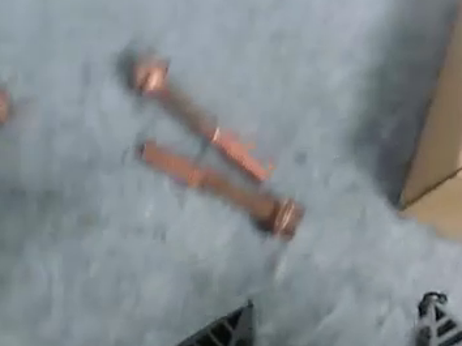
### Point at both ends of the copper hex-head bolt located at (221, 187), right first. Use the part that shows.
(299, 224) and (139, 147)

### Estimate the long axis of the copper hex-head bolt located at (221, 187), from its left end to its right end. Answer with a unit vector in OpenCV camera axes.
x=0.90, y=0.43, z=-0.05

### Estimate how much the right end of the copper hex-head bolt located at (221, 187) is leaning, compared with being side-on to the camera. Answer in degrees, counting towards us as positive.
3

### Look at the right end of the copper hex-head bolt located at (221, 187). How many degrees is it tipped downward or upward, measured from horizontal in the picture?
26° downward.

